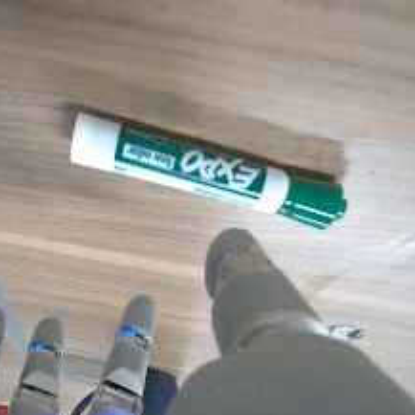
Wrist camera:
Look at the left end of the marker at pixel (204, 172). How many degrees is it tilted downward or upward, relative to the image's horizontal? Up by 15°.
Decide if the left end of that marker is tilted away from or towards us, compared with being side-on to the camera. Towards.
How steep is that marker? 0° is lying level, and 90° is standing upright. 1°.
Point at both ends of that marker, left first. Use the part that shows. (72, 136) and (345, 210)
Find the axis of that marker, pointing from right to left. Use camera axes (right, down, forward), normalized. (-0.94, -0.25, -0.23)
